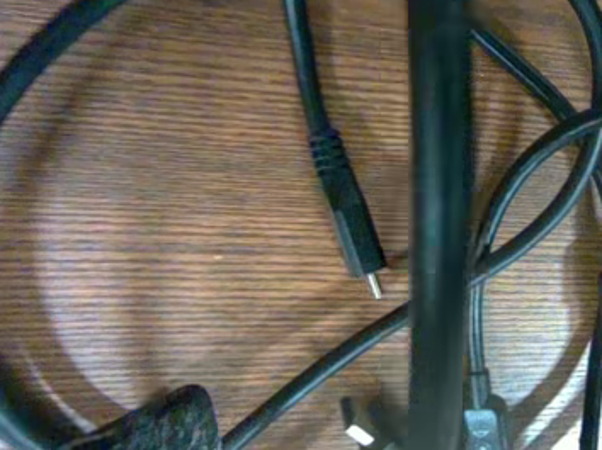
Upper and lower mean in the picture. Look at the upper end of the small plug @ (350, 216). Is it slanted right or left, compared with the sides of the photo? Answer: left
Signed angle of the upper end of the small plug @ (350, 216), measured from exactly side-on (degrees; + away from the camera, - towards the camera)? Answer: -3
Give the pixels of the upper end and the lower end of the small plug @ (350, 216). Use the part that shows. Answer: (320, 132) and (379, 298)
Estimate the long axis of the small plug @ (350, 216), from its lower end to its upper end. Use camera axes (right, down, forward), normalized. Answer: (-0.33, -0.94, -0.04)
